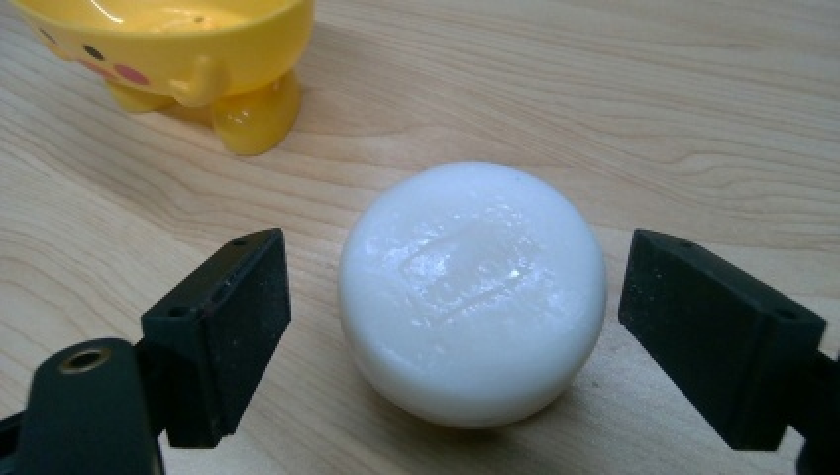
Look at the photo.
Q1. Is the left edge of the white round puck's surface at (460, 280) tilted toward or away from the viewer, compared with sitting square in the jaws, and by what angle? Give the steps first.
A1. Normal (right, down, forward): (-0.06, -0.46, -0.88)
Line between the fingertips: (1.00, 0.01, 0.01)
Result: away from the viewer by 4 degrees

